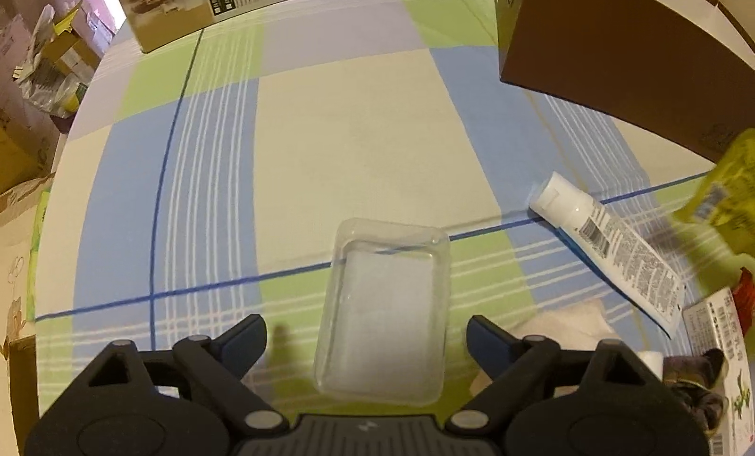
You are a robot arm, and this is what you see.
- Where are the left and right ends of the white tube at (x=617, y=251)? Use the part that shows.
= (x=542, y=184) and (x=683, y=323)
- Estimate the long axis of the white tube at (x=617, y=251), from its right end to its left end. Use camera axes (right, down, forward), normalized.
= (-0.79, -0.60, 0.12)
